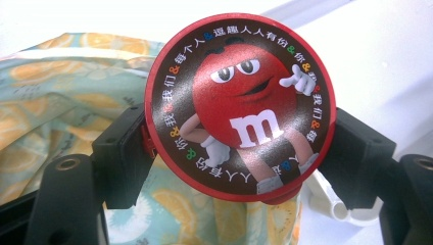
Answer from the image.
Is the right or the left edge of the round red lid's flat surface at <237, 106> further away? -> Right.
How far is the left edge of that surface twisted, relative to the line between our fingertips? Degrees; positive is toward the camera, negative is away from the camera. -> 6
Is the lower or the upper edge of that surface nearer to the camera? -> Lower.
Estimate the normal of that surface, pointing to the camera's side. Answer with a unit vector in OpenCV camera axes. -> (0.10, -0.17, -0.98)
